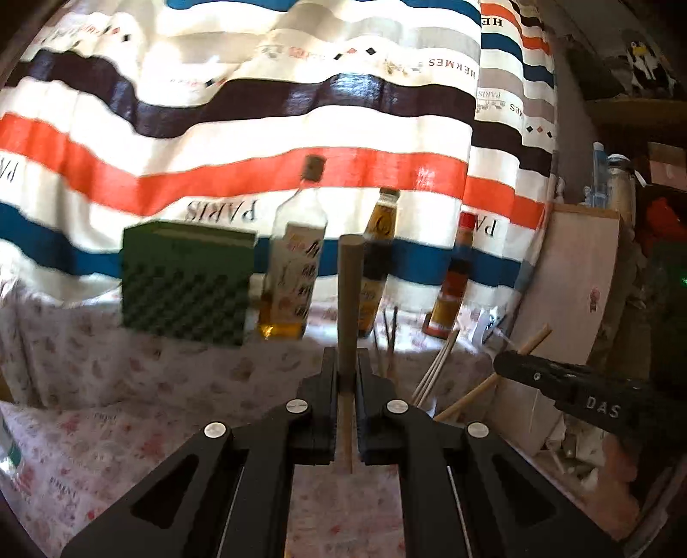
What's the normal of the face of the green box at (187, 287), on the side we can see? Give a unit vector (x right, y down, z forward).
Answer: x=0.29, y=0.29, z=-0.91
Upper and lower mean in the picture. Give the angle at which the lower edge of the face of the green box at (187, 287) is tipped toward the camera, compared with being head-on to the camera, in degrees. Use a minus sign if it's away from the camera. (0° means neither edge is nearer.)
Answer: -19
